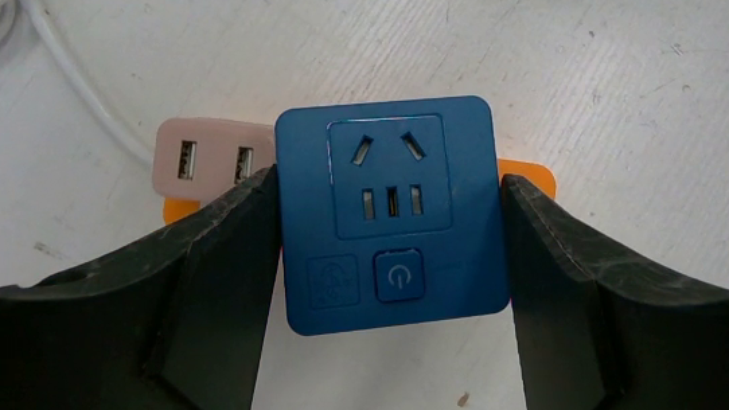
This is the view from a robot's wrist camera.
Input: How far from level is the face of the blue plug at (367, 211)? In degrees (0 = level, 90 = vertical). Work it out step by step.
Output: Normal (right, down, forward): (-0.01, -0.08, -1.00)
Up: (0.01, 0.10, -0.99)
Result: 10°
